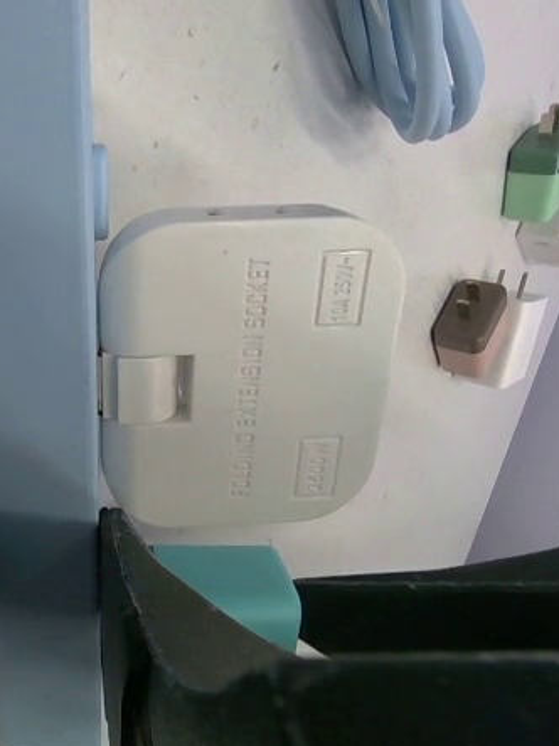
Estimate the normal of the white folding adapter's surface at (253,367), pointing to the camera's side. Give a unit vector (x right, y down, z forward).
[0.31, 0.37, -0.88]
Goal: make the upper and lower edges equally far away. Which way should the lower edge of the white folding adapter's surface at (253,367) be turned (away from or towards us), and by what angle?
Turn it 22° towards us
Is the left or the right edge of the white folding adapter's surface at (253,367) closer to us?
The left edge
